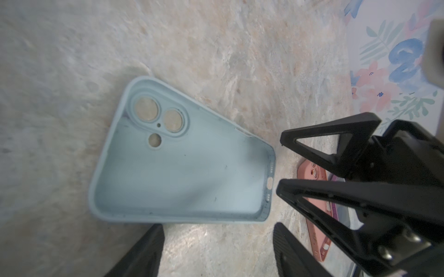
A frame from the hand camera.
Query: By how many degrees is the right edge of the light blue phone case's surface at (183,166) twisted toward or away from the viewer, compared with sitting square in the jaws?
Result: away by 38°
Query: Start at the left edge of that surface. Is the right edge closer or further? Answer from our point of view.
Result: further
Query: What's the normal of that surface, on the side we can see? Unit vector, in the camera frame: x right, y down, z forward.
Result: (0.64, -0.08, -0.76)
